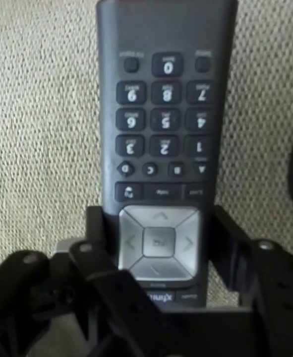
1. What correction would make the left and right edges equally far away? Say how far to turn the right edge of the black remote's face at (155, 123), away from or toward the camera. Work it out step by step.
Normal (right, down, forward): [0.05, 0.31, -0.95]
Result: Turn it 5° toward the camera.
